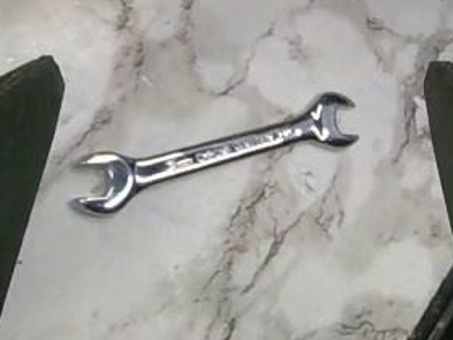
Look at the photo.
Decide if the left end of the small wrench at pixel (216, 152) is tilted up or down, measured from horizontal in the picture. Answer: down
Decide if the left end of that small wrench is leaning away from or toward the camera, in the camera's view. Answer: toward
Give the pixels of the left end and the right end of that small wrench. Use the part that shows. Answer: (68, 193) and (356, 112)
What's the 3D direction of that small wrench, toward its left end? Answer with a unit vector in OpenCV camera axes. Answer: x=-0.83, y=0.24, z=-0.50
